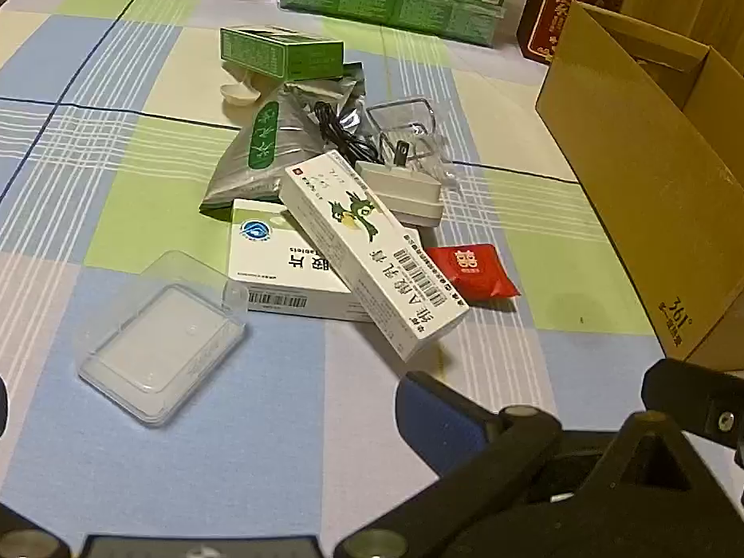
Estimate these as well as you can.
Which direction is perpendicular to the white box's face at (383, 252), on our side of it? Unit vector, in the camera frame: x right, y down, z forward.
[0.28, -0.53, -0.80]
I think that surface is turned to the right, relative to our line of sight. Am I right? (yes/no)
Yes
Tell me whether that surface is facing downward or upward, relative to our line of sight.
Up
